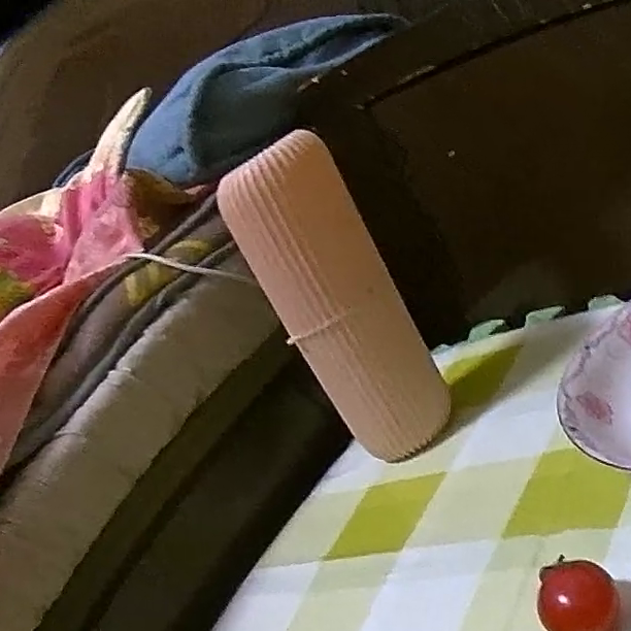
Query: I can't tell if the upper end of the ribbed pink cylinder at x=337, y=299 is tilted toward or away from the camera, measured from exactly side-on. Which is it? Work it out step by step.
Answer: Ends: upper x=263, y=149; lower x=420, y=449
Axis, lower to upper (right, down, forward): (-0.51, -0.83, -0.22)
Result: toward
